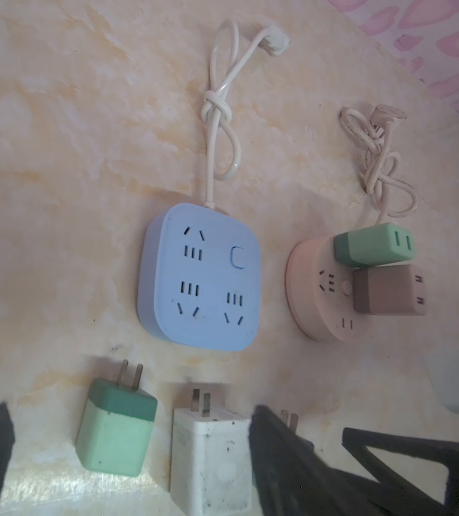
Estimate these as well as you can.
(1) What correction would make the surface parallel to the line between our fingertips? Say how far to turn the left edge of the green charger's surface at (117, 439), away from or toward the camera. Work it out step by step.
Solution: Normal (right, down, forward): [0.66, -0.10, -0.74]
Line between the fingertips: [0.94, 0.00, 0.34]
Result: turn it away from the camera by 21°
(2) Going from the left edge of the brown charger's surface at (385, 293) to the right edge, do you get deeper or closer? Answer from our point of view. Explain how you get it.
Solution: Normal (right, down, forward): [-0.74, -0.12, -0.66]
Result: closer
